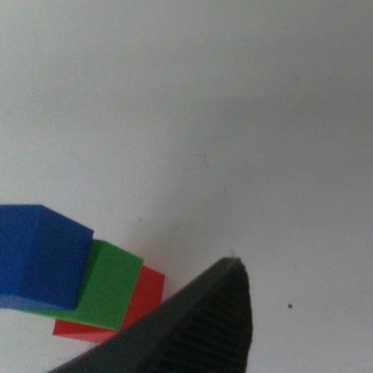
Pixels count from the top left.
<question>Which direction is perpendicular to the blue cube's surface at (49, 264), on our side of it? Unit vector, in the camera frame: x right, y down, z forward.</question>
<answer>x=0.87, y=-0.12, z=-0.48</answer>
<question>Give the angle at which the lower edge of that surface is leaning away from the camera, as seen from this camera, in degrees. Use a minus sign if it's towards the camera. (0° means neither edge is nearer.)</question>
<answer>-5</answer>
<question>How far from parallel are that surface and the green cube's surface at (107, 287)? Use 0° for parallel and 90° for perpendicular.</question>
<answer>5°</answer>
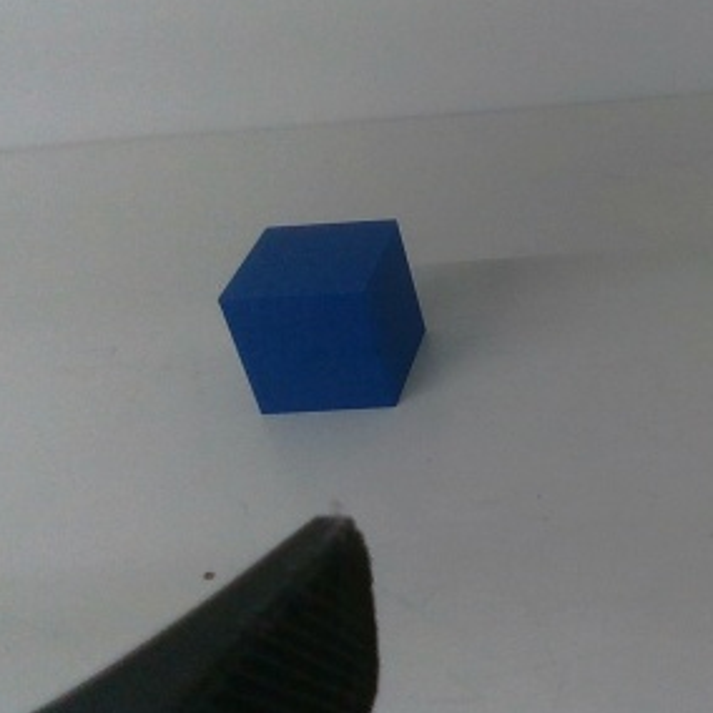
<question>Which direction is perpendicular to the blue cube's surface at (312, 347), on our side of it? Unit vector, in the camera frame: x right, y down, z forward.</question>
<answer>x=-0.21, y=0.63, z=-0.75</answer>
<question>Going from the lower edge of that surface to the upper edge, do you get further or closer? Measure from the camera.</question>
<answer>closer</answer>
